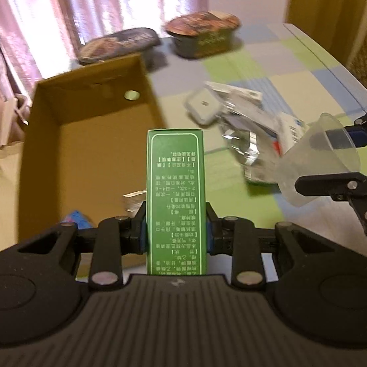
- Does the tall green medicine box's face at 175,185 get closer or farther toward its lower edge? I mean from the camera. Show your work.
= Normal (right, down, forward): x=0.03, y=-0.18, z=-0.98
Result: Closer
